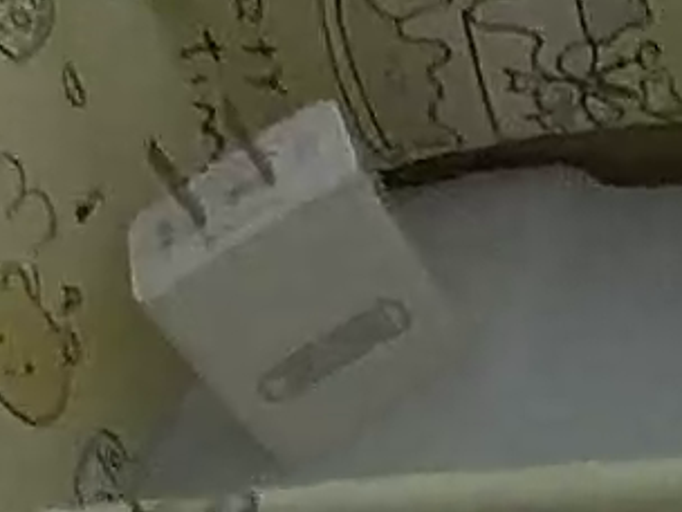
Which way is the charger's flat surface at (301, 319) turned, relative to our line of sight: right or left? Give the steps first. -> Normal (right, down, forward): [0.20, 0.52, -0.83]
Result: right
